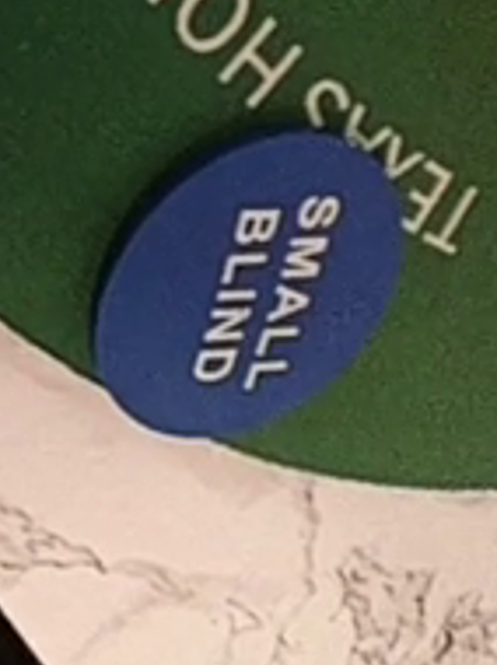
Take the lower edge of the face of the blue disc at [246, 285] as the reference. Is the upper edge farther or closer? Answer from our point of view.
closer
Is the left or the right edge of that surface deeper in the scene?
right
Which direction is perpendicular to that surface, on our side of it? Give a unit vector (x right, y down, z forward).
[0.45, 0.53, -0.72]
